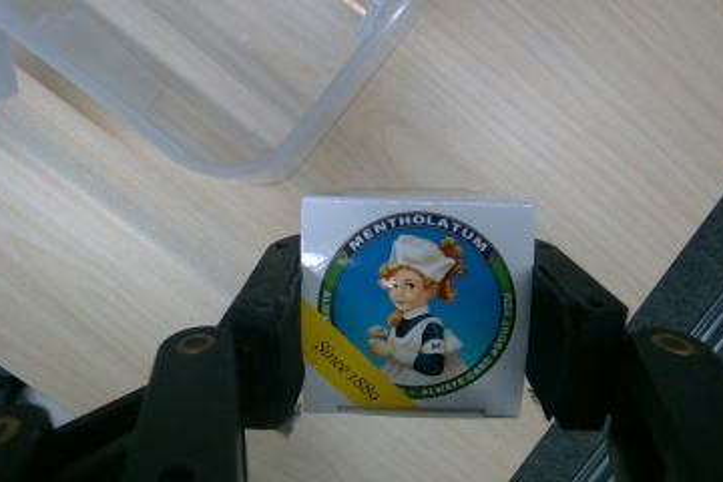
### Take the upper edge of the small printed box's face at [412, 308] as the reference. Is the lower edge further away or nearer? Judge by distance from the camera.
Further away.

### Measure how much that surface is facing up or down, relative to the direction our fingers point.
Up by 12°.

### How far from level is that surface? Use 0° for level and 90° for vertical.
7°.

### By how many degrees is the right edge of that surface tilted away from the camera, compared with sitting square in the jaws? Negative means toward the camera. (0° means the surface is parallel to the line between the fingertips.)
0

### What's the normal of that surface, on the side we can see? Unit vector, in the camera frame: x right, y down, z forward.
[-0.01, 0.11, -0.99]

